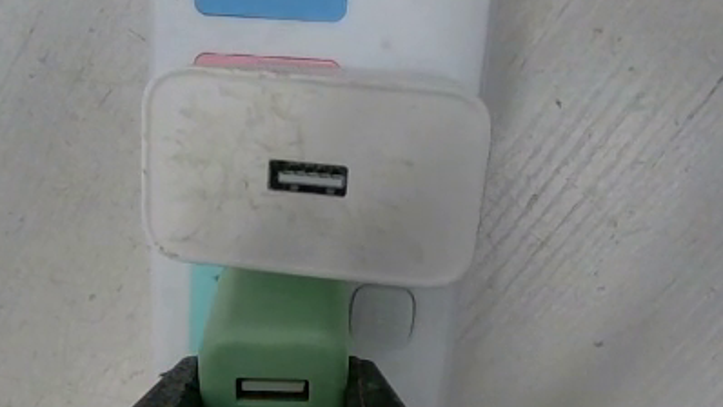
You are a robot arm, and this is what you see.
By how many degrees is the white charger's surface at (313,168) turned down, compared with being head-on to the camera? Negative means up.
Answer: 9
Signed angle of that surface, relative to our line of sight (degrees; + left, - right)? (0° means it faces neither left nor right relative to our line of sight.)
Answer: 11
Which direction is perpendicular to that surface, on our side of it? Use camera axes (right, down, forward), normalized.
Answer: x=-0.12, y=0.21, z=-0.97
